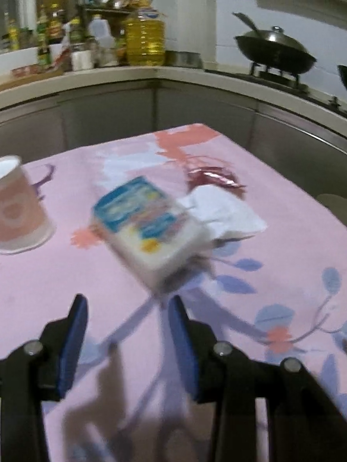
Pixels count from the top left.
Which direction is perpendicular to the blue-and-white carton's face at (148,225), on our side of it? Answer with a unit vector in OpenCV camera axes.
[-0.06, -0.58, -0.81]
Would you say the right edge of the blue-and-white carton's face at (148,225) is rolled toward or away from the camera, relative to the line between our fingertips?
Toward the camera.
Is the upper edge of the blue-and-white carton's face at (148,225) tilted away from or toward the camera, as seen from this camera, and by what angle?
Away from the camera by 37 deg.
